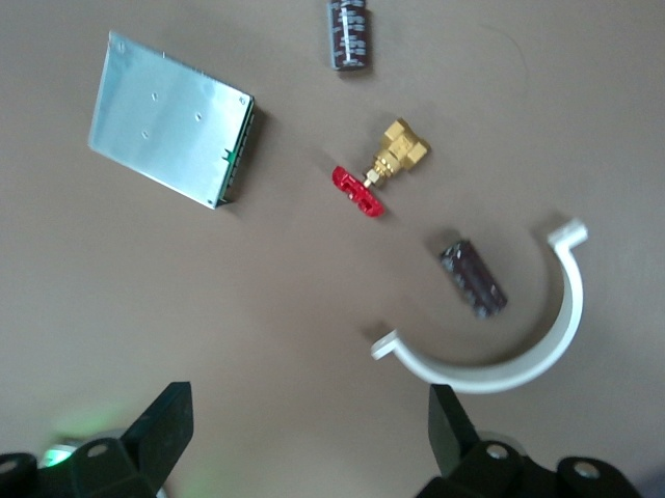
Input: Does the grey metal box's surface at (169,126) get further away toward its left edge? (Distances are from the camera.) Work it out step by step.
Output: Normal (right, down, forward): x=-0.21, y=0.25, z=-0.94
Result: Yes
